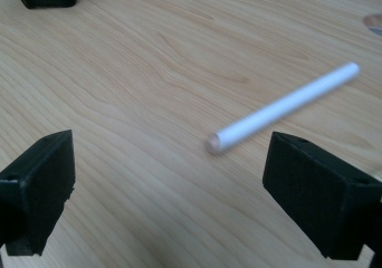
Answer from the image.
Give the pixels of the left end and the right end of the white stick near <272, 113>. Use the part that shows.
<206, 148> and <358, 66>

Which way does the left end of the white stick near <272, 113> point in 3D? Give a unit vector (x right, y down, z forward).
[-0.80, 0.41, -0.44]

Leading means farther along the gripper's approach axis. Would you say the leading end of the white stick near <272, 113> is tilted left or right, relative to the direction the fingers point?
Right.

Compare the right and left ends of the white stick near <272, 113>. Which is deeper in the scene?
Right.

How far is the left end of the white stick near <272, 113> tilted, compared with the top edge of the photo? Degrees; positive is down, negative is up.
28

